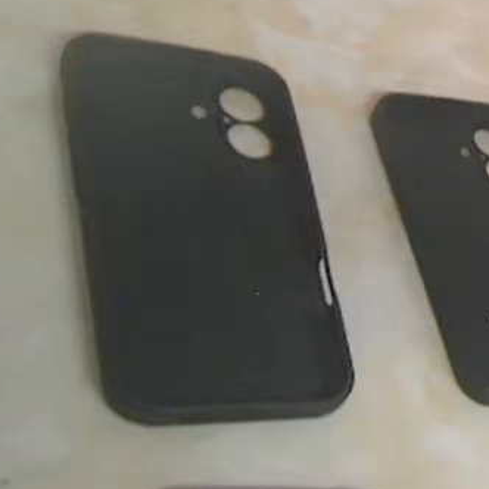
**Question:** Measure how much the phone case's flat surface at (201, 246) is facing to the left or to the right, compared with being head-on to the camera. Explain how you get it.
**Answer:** Normal (right, down, forward): (0.33, -0.57, -0.76)
Result: to the right by 21 degrees

